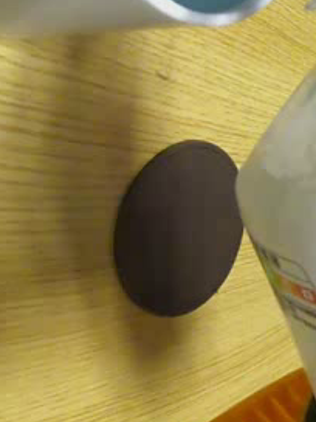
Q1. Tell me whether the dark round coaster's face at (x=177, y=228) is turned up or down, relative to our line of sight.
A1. Down

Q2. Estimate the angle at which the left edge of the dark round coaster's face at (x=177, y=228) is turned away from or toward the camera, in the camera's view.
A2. 45 degrees toward

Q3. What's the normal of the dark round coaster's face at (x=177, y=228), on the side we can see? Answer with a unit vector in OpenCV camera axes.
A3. [0.66, 0.19, -0.73]

